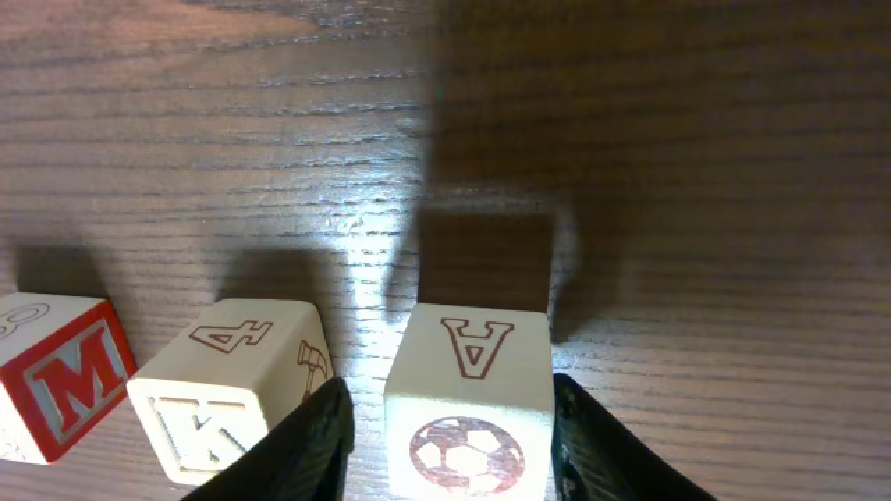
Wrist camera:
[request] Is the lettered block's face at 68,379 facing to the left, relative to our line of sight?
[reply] no
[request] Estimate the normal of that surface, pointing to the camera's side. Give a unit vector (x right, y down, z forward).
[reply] (0.99, 0.03, -0.17)
